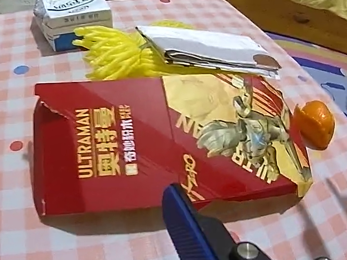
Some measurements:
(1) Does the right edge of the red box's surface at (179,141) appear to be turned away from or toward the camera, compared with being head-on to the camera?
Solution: Away from the camera.
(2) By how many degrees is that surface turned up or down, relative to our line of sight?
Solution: Up by 20 degrees.
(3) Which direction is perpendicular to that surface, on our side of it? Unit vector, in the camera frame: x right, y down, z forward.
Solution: (0.25, -0.36, -0.90)
